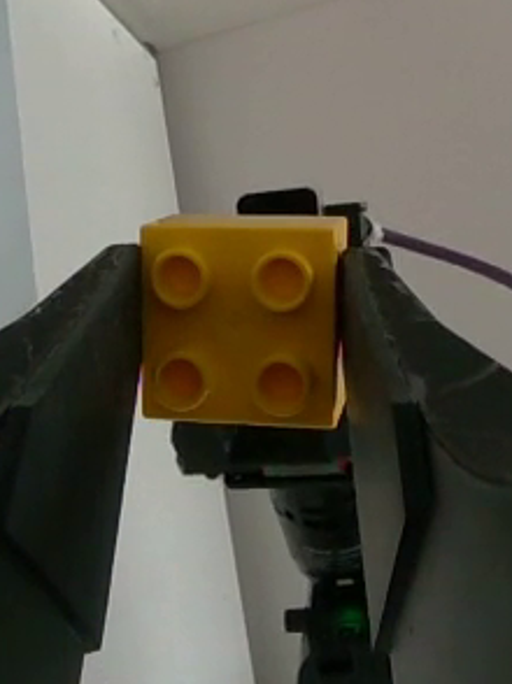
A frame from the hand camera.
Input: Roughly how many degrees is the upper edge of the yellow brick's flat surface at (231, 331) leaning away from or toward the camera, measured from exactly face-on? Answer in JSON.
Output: {"direction": "toward", "degrees": 5}
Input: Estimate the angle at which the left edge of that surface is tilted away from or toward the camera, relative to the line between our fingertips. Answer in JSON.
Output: {"direction": "away", "degrees": 5}
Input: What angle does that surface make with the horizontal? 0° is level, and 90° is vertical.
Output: 84 deg
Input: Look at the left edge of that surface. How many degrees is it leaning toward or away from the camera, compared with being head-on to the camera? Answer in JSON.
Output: {"direction": "away", "degrees": 9}
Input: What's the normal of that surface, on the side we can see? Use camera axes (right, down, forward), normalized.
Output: (-0.14, 0.10, -0.99)
